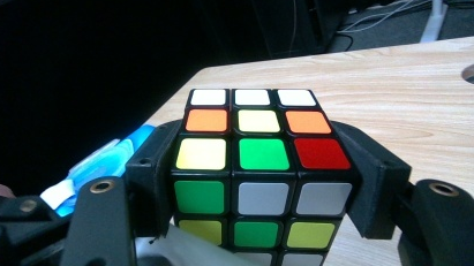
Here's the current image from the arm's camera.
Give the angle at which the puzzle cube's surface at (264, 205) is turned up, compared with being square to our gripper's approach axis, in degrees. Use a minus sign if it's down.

-12

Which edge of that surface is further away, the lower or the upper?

lower

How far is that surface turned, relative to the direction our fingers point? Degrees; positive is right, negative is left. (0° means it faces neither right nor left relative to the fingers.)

1

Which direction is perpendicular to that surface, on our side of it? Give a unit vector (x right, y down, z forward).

x=0.04, y=0.51, z=-0.86

